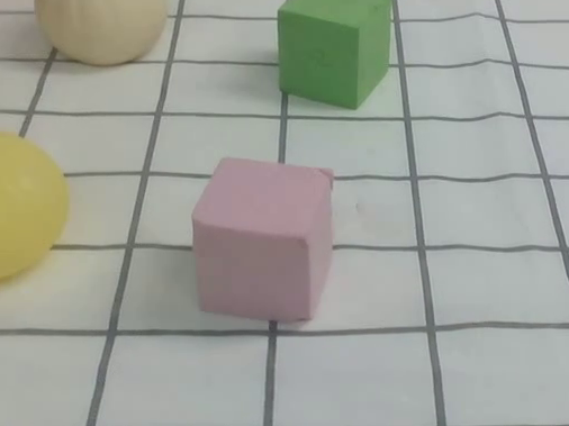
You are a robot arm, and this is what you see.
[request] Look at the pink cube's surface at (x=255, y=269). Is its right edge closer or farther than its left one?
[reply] Closer
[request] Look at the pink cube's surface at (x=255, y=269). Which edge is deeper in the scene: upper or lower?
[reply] The lower edge
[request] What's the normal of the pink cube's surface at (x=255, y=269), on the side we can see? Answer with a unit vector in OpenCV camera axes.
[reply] [-0.24, 0.57, -0.78]
